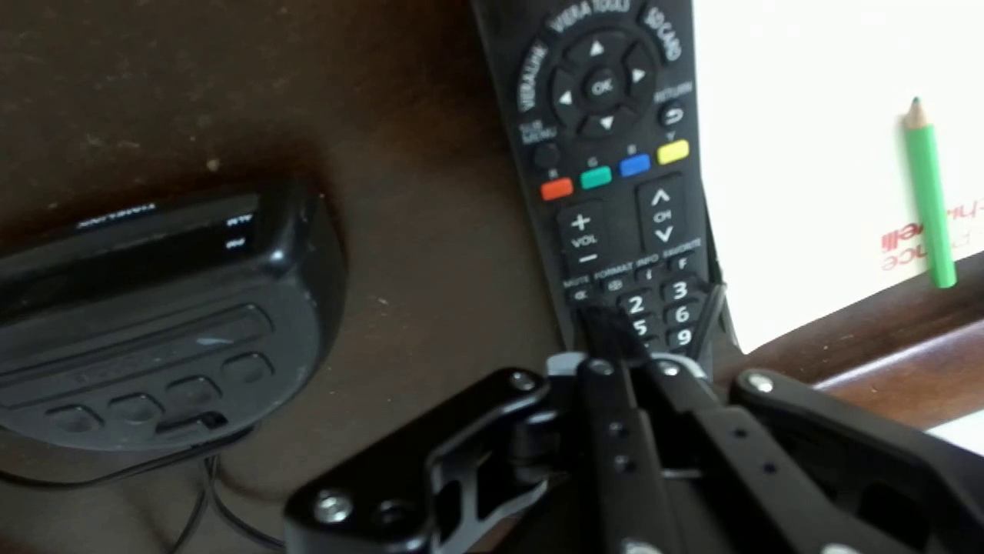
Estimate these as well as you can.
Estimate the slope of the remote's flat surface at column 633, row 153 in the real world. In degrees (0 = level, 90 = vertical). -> 2°
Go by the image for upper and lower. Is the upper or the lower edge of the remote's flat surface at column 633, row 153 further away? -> lower
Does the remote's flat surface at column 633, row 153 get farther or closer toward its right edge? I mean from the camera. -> farther
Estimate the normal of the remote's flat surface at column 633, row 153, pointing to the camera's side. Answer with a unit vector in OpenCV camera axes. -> [0.15, 0.57, -0.81]
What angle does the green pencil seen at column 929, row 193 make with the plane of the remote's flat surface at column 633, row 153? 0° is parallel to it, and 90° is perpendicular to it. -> 4°
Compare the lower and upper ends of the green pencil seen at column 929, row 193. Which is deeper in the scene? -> lower
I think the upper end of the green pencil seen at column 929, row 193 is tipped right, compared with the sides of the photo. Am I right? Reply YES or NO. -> NO
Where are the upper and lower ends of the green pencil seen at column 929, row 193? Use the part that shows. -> column 913, row 98 and column 945, row 287
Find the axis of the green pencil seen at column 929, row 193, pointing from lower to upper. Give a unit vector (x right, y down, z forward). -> [-0.52, -0.69, -0.51]
